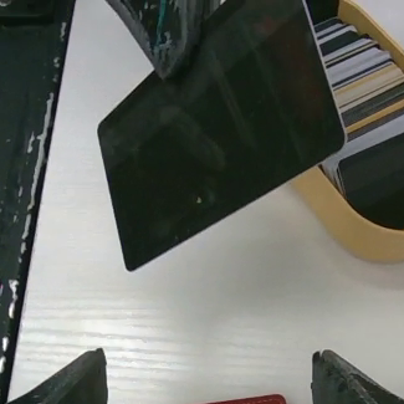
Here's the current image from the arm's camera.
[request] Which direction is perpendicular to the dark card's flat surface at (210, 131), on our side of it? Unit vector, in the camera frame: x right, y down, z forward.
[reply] (-0.67, -0.15, -0.73)
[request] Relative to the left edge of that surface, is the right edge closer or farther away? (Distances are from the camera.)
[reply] closer
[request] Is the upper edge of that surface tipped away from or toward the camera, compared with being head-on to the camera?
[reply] away
